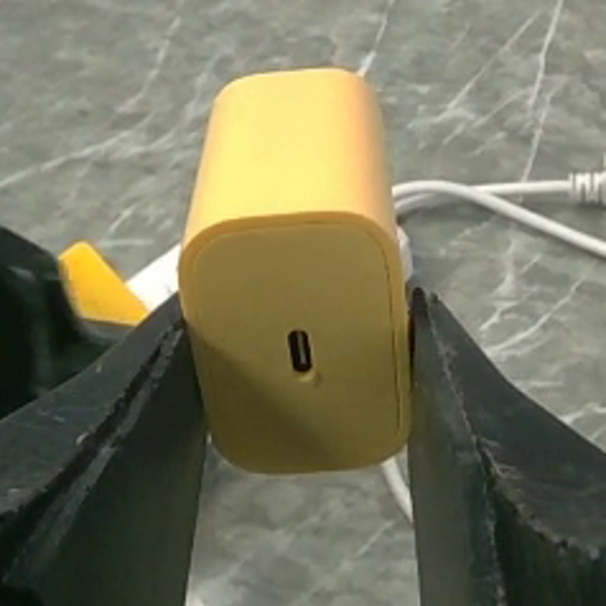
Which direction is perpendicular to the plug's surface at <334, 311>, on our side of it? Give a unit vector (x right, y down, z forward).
x=0.00, y=0.57, z=-0.82

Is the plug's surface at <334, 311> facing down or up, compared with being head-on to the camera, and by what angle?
Down by 35°

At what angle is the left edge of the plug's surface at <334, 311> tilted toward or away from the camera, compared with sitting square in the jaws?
Toward by 3°

